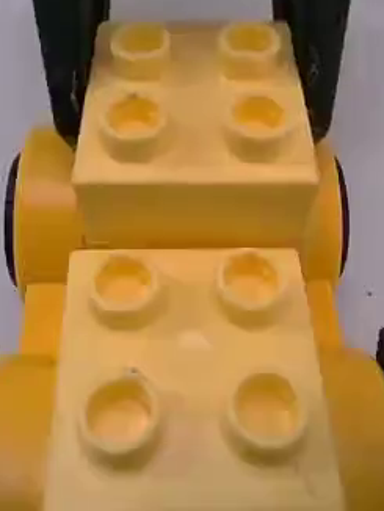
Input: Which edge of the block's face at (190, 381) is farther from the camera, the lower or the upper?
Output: The upper edge.
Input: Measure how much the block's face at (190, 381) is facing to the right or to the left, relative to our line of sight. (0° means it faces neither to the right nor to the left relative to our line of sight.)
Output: To the right by 1 degree.
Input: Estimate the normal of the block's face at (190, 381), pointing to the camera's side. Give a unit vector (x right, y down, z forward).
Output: x=0.02, y=-0.56, z=-0.83
